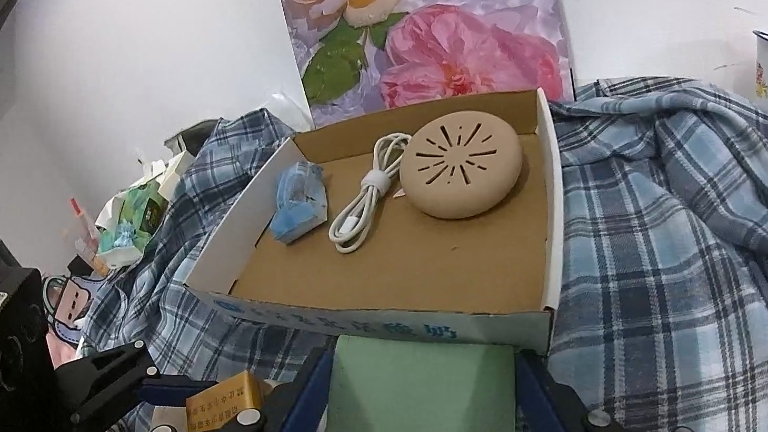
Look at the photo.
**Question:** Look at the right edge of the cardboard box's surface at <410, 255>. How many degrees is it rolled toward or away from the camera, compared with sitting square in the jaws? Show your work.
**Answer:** Normal (right, down, forward): (-0.40, -0.69, -0.60)
Line between the fingertips: (0.99, -0.01, -0.11)
Result: 19 degrees toward

